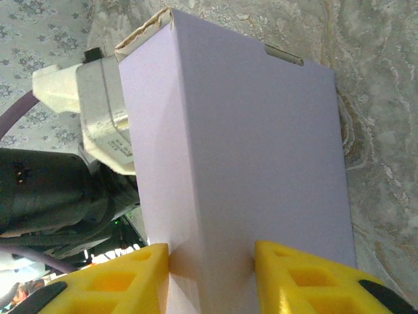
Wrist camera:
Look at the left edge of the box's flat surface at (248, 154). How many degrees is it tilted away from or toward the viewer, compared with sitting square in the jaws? Toward by 45°
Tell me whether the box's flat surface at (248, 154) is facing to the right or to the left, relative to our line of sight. Right
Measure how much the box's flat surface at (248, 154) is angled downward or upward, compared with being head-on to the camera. Up by 6°
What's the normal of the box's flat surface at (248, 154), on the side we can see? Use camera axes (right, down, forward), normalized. (0.71, -0.06, -0.71)
